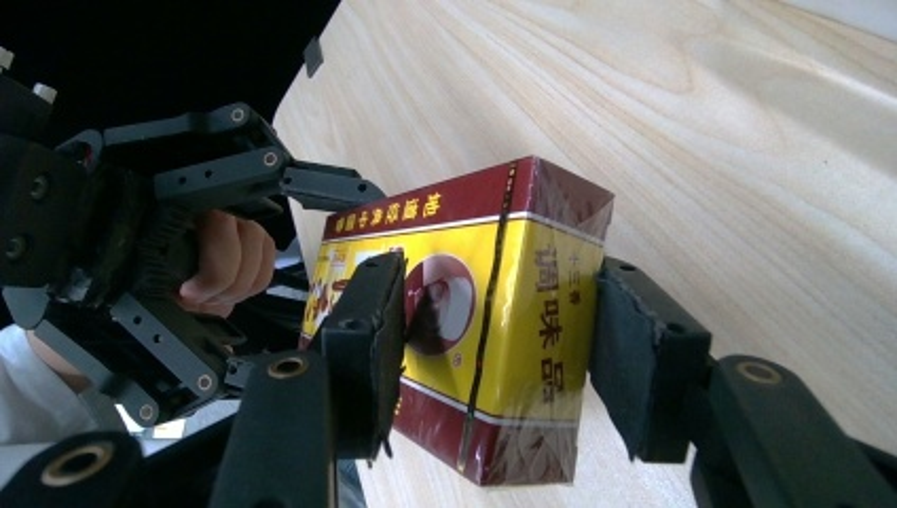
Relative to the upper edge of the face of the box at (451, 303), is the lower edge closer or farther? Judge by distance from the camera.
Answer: closer
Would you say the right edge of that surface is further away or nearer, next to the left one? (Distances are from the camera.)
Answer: nearer
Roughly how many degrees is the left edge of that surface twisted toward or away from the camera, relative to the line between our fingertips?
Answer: 52° away
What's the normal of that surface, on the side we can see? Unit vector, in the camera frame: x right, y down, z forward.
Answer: [-0.78, -0.23, -0.58]
